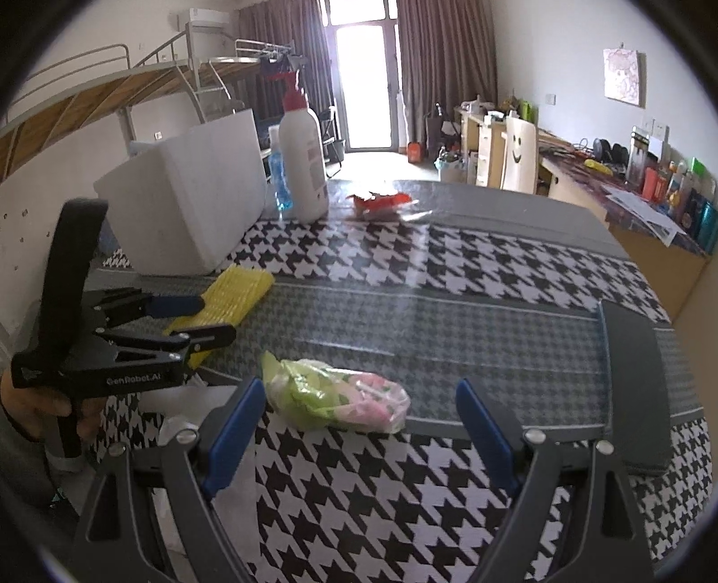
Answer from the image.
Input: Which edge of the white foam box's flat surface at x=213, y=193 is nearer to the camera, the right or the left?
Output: Left
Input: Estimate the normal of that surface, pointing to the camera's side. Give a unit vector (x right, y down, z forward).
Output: x=0.98, y=0.08, z=-0.18
